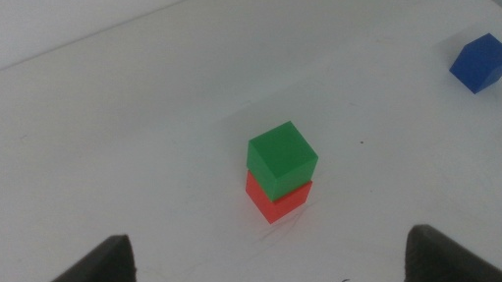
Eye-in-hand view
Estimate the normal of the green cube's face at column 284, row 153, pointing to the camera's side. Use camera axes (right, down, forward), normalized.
[0.06, -0.50, -0.87]
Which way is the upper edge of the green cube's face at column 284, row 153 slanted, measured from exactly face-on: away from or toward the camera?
Away
